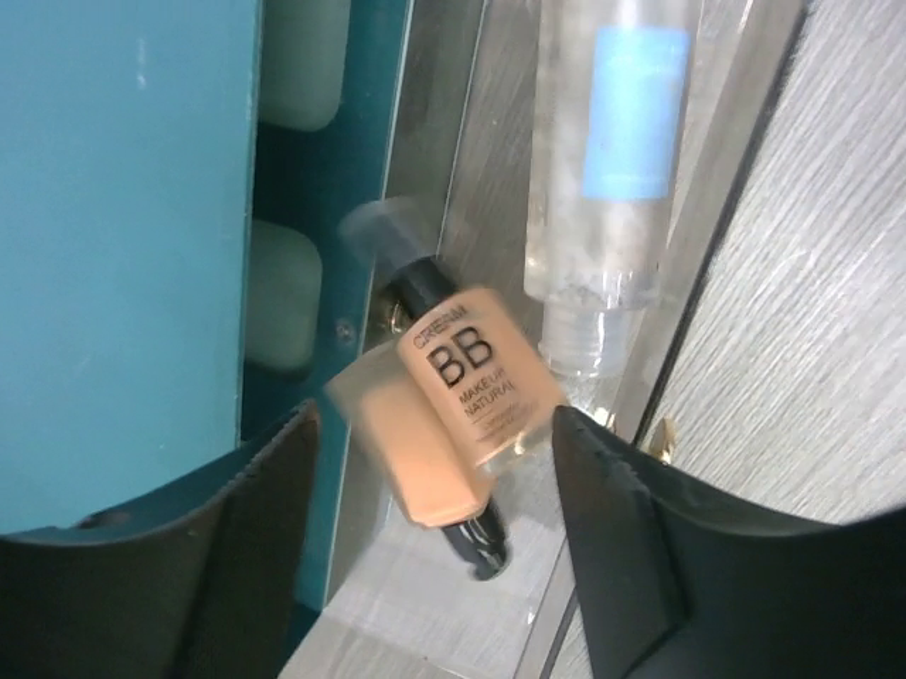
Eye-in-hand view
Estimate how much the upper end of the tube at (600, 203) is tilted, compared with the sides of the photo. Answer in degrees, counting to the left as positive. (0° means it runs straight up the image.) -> -7
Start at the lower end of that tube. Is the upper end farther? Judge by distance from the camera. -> Nope
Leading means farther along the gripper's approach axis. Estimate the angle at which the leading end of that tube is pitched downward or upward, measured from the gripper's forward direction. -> Upward by 66°
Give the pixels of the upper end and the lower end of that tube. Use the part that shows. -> (625, 0) and (578, 377)
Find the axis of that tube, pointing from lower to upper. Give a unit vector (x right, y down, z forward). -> [0.01, -0.90, -0.44]
